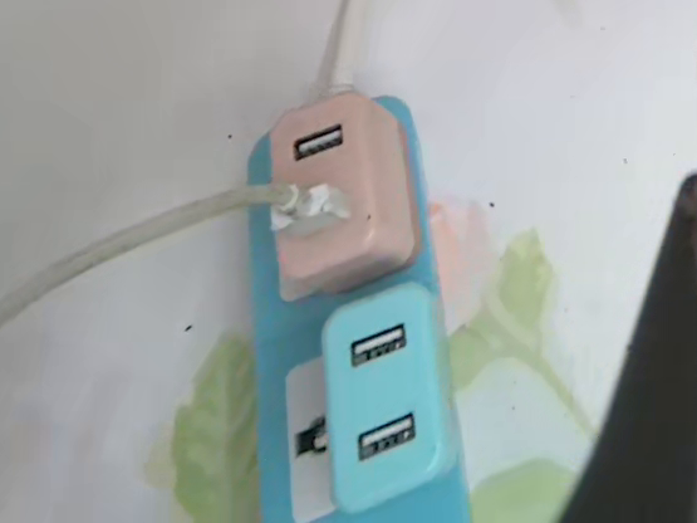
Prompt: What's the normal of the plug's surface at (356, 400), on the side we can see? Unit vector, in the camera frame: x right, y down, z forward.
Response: (-0.17, -0.11, -0.98)

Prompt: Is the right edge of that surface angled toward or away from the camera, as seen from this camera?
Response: Toward

